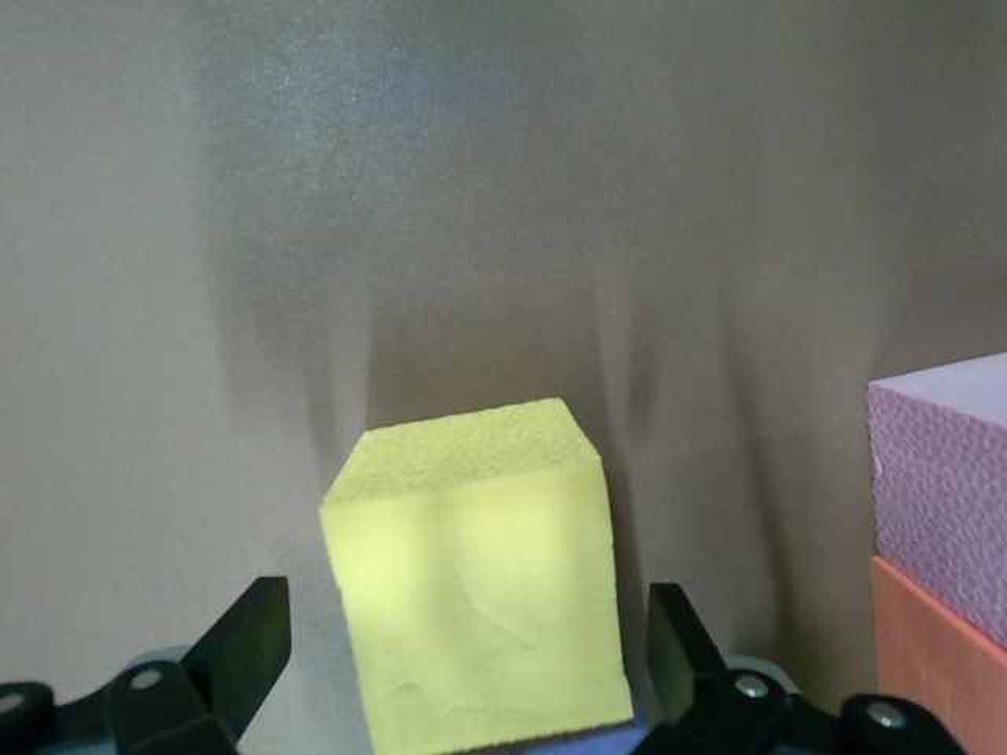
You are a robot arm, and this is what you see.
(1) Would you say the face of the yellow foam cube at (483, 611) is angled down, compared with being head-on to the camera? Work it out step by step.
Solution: Normal (right, down, forward): (0.06, 0.18, -0.98)
Result: yes
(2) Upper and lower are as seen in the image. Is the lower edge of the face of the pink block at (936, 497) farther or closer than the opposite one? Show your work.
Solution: Normal (right, down, forward): (-0.98, 0.17, 0.02)
Result: farther
